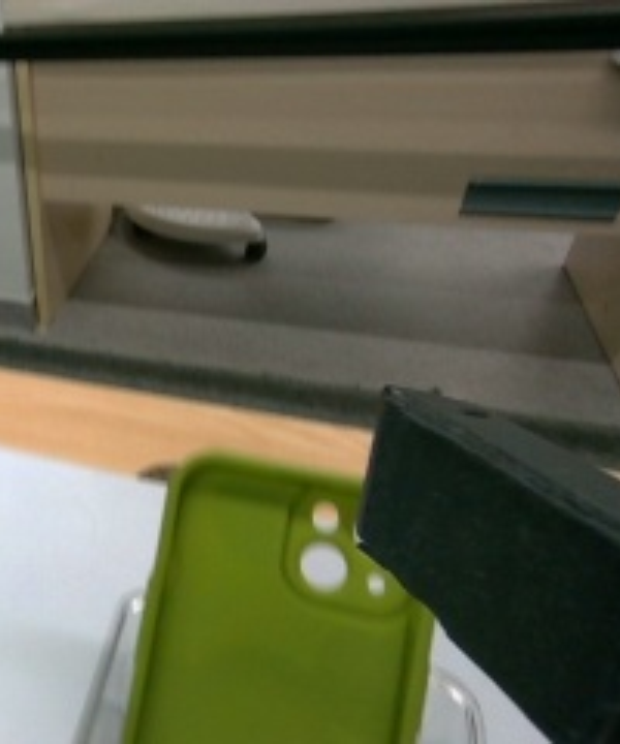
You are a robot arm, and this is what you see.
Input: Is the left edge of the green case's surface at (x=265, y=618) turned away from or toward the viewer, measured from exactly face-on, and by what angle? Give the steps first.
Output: Normal (right, down, forward): x=0.09, y=-0.16, z=-0.98
Result: 1° toward
